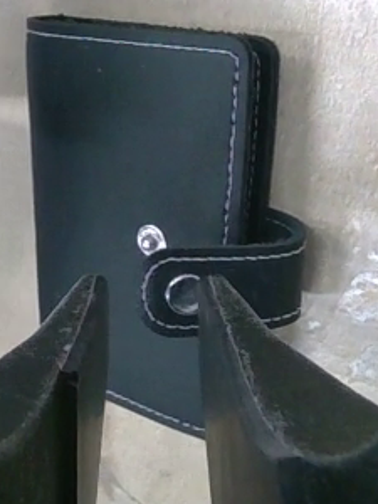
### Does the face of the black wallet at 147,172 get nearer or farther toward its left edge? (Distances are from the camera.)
farther

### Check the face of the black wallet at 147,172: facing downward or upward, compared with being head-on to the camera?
down

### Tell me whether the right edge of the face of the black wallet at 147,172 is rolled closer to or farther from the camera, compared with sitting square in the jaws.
closer

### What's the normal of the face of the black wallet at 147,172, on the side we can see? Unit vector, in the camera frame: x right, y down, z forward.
(-0.61, 0.29, -0.73)

